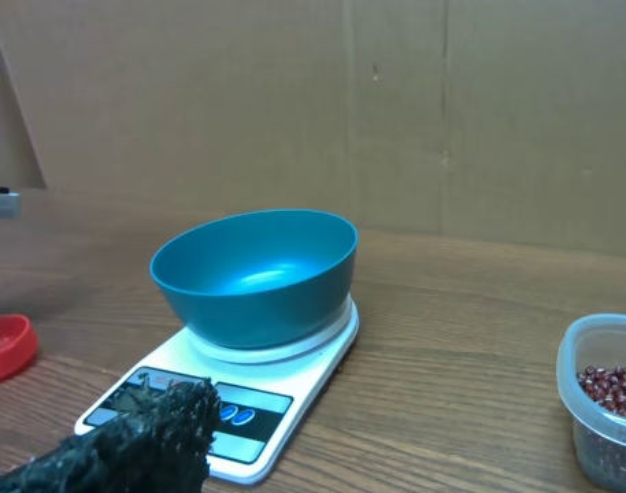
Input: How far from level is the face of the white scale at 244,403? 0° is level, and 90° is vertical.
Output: 6°
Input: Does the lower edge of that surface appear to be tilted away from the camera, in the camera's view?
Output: No
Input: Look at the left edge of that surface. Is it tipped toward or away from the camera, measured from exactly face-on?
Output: Away
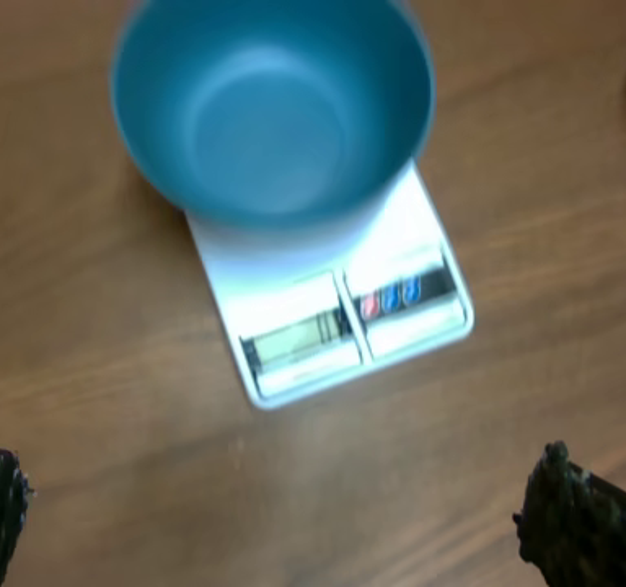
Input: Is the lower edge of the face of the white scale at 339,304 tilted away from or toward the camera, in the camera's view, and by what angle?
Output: 6° toward
